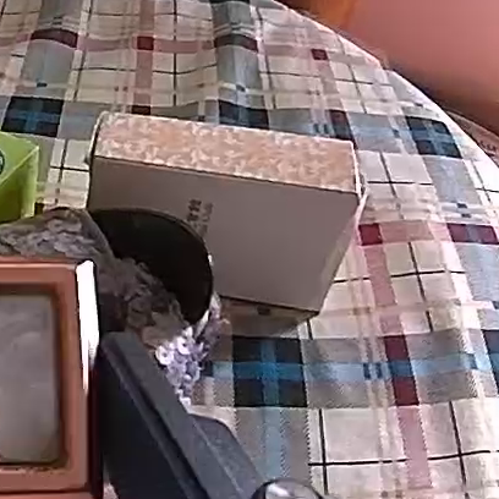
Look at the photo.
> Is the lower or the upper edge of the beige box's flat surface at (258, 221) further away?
The lower edge.
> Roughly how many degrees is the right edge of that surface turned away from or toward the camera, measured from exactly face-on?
Away from the camera by 5 deg.
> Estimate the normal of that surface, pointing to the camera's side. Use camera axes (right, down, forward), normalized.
[0.05, 0.57, -0.82]
